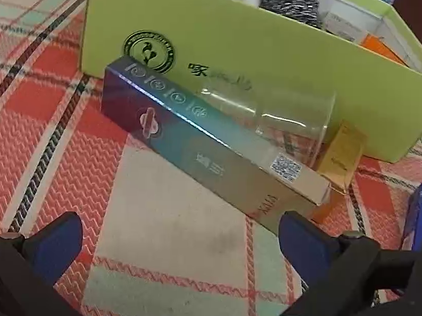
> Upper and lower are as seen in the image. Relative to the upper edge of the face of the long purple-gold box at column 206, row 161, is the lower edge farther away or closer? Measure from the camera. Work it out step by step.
Normal (right, down, forward): (-0.48, 0.49, -0.72)
Result: Farther away.
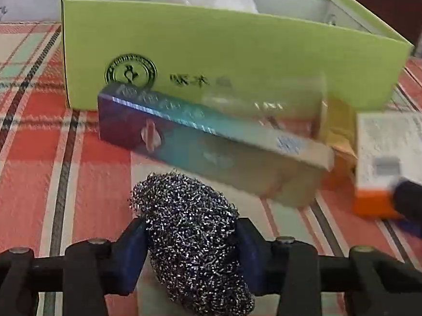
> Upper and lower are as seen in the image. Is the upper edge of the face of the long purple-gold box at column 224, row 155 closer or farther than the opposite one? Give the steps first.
Normal (right, down, forward): (-0.29, 0.57, -0.77)
Result: Closer.
